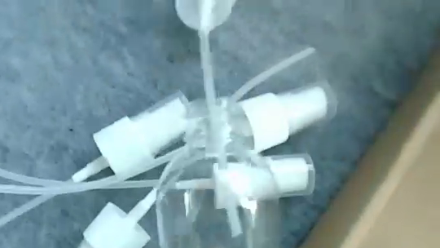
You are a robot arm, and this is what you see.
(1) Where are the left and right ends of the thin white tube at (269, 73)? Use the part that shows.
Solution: (229, 97) and (313, 47)
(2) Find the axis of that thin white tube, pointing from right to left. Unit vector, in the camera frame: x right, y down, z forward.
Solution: [-0.84, 0.49, -0.25]
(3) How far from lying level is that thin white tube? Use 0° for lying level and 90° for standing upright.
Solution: 0°.
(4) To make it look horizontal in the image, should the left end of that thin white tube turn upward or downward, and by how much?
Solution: Turn it 31° upward.
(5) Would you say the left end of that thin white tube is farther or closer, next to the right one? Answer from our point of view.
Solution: Closer.
